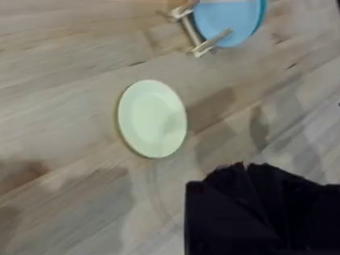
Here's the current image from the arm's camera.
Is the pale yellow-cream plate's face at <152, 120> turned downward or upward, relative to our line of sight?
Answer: Upward
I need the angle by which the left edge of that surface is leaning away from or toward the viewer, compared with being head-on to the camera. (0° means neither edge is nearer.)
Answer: 30° toward the viewer
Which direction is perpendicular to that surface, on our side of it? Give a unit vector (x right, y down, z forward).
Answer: [0.54, -0.20, -0.82]
